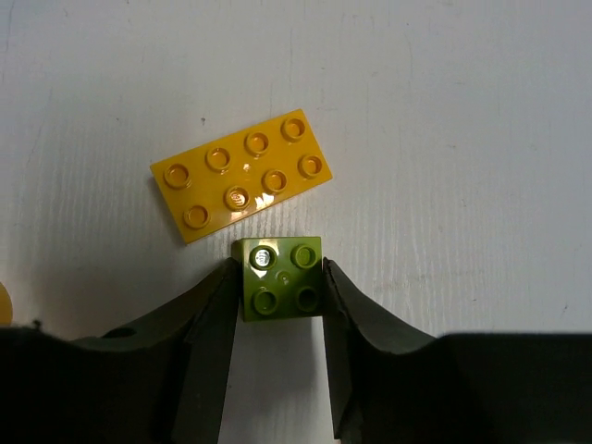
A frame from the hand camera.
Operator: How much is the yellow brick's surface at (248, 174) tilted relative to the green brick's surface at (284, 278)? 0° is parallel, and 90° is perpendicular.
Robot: 3 degrees
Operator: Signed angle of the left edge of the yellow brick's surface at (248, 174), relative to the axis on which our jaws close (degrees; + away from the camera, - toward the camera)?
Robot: -16
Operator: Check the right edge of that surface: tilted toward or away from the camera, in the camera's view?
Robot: away
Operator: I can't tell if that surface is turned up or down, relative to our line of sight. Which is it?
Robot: up
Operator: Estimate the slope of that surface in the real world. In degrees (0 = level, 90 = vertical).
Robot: 1 degree
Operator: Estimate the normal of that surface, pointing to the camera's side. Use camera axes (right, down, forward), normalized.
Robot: (0.27, -0.10, -0.96)
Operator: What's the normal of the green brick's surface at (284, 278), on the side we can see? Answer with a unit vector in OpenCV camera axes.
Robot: (0.32, -0.07, -0.95)
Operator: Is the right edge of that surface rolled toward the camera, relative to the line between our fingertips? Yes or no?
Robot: no
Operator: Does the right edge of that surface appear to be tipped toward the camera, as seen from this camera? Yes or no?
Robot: no
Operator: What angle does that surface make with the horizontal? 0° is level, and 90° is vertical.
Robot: 3 degrees
